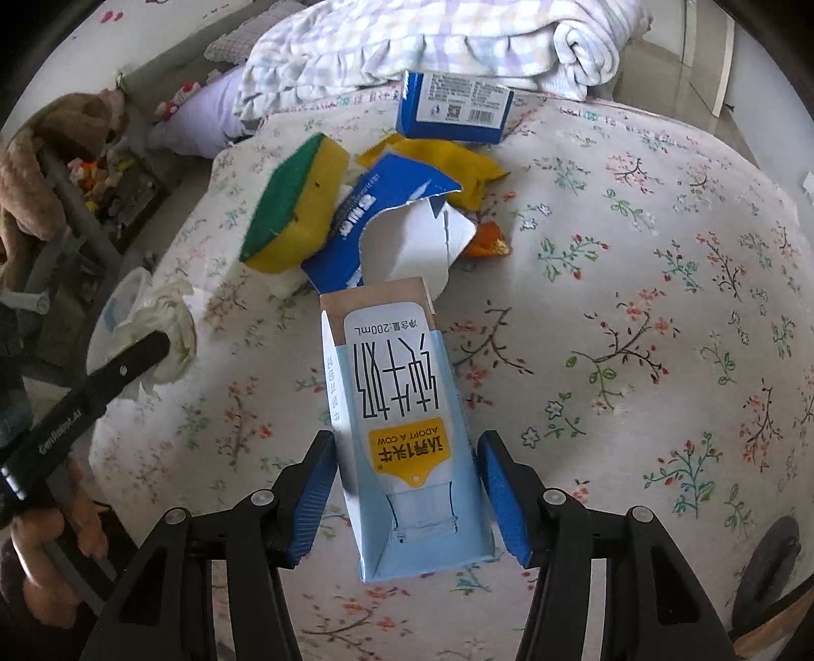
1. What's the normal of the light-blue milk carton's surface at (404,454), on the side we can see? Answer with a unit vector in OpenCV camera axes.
x=0.01, y=-0.41, z=-0.91
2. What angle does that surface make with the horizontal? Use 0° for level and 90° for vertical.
14 degrees
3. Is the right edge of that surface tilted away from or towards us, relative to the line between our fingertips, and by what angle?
Away from us by 1 degree
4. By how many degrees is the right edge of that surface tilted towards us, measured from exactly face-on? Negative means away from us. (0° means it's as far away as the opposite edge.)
0
